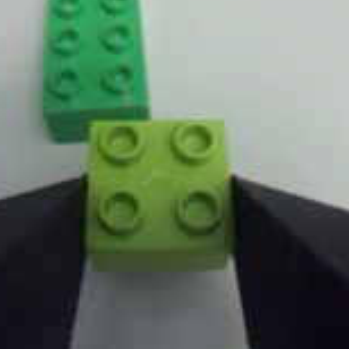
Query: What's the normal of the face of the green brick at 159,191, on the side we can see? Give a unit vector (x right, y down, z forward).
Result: [0.02, -0.35, -0.94]
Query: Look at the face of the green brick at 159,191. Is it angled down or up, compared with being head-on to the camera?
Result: Up.
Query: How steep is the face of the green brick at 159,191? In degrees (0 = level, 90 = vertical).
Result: 5 deg.
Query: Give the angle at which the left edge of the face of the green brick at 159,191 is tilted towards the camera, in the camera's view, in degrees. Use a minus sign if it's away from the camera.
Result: 0
